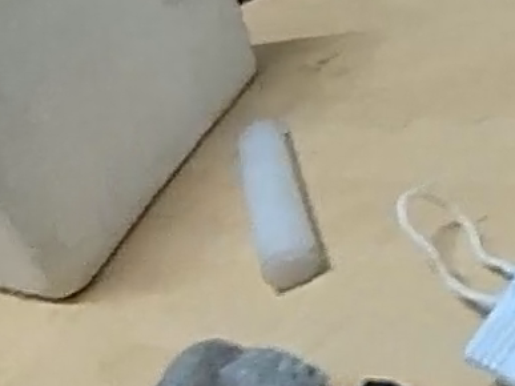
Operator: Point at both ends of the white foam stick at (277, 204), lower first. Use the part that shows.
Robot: (299, 288) and (258, 120)
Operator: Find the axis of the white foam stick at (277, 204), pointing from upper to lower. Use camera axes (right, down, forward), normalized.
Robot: [0.10, 0.49, -0.86]
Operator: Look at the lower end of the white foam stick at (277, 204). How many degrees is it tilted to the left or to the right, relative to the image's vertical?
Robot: 13 degrees right
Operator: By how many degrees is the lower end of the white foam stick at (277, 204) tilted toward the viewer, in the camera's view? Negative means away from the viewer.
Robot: 60
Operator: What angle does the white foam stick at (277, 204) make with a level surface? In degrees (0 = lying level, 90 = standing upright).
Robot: 0 degrees
